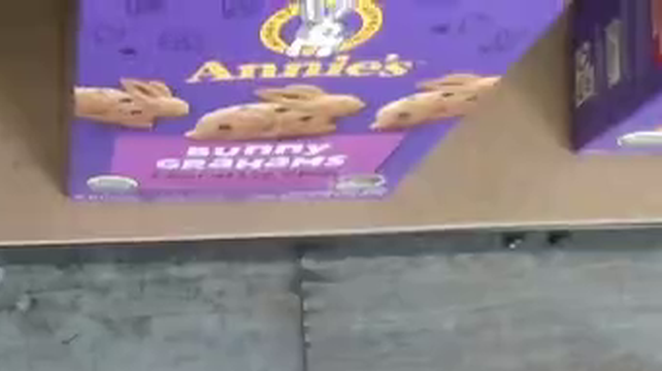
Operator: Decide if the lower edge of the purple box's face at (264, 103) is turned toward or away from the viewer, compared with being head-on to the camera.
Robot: Away.
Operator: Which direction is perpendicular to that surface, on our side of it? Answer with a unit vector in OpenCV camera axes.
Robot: x=0.05, y=0.96, z=-0.29
